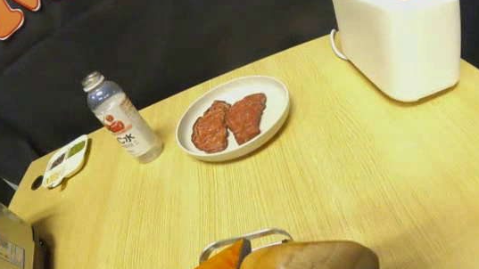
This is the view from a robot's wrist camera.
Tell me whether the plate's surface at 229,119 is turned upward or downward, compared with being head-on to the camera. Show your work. Normal (right, down, forward): x=-0.41, y=-0.65, z=-0.64
Result: Upward.
